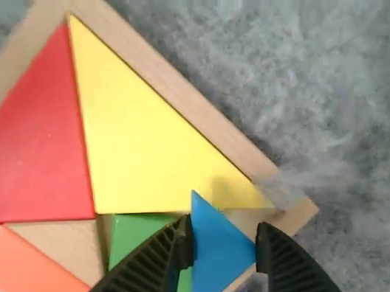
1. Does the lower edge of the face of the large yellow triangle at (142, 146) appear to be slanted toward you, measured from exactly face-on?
no
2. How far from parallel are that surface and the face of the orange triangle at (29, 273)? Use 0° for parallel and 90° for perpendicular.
2°
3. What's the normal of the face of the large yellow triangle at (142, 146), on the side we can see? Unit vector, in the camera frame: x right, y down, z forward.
(-0.02, 0.16, -0.99)
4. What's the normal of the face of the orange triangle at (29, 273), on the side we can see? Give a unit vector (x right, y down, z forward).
(-0.05, 0.19, -0.98)
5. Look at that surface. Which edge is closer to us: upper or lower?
the upper edge
